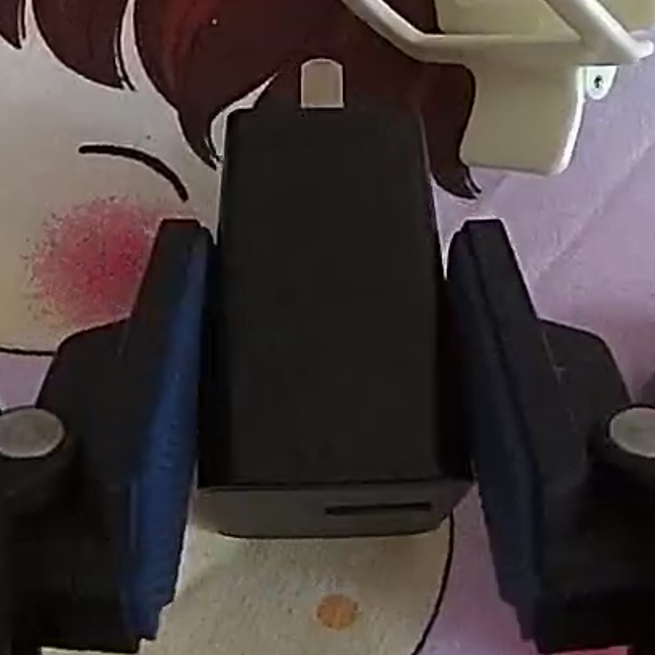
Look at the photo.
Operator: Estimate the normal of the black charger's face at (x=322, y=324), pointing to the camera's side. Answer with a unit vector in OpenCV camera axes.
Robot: x=0.05, y=-0.39, z=-0.92
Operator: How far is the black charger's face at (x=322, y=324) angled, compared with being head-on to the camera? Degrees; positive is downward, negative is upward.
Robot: -23
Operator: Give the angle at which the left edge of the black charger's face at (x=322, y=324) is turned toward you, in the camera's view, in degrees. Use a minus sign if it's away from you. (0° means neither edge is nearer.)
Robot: 3
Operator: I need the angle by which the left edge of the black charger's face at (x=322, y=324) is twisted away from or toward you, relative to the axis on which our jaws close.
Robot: 1 deg toward
